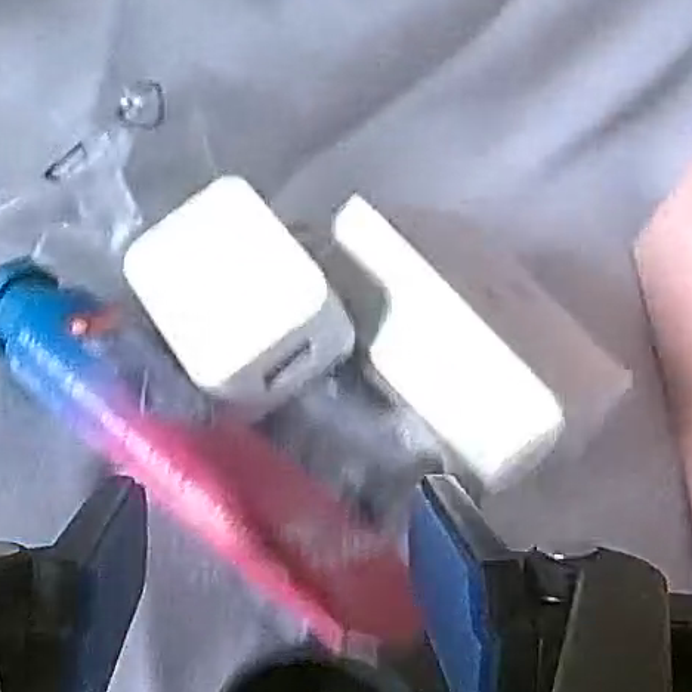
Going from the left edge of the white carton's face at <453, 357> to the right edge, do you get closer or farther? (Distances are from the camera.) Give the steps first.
Normal (right, down, forward): (-0.38, -0.01, -0.92)
Result: closer
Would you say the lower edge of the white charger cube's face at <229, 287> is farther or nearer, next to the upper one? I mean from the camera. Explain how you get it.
Normal (right, down, forward): (-0.27, -0.41, -0.87)
Result: nearer
